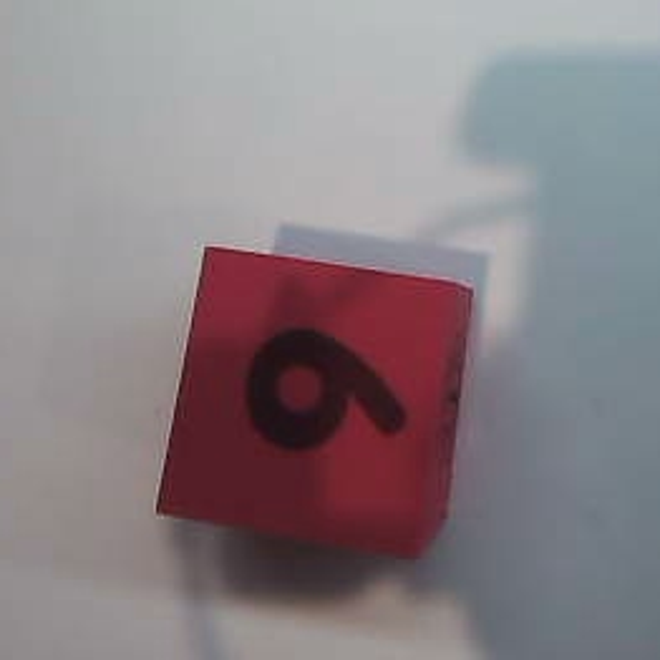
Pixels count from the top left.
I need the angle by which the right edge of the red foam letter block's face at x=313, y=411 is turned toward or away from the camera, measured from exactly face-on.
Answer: 12° toward the camera
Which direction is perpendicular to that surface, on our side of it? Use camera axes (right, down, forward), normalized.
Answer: x=-0.19, y=-0.02, z=-0.98
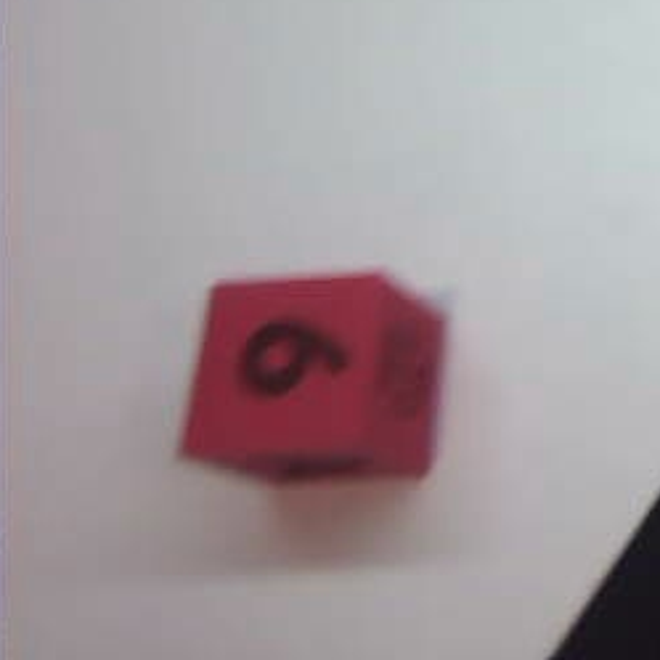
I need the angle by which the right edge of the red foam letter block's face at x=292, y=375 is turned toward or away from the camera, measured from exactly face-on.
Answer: 28° toward the camera
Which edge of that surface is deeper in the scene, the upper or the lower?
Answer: the upper edge
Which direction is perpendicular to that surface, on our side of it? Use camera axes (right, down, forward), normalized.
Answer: x=-0.43, y=-0.30, z=-0.85
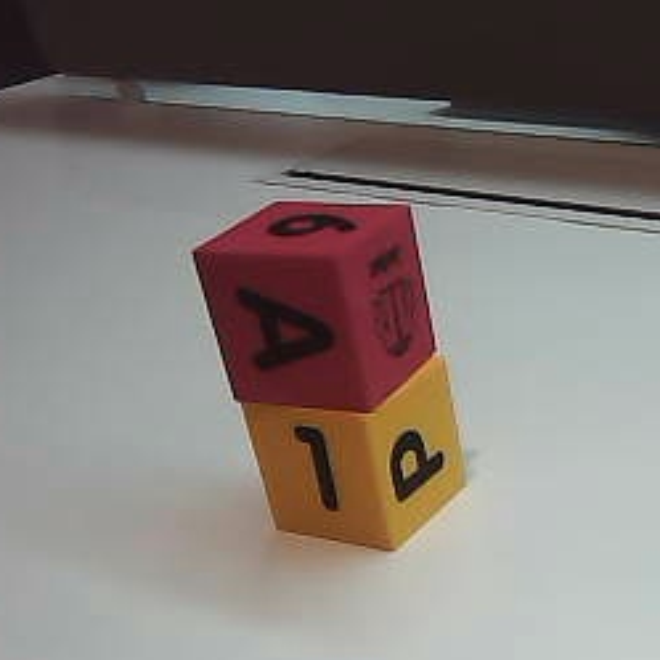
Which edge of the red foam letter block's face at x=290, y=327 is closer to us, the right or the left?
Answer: the right edge
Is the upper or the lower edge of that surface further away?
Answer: the lower edge
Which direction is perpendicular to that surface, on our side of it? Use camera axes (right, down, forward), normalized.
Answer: x=-0.50, y=0.38, z=-0.78
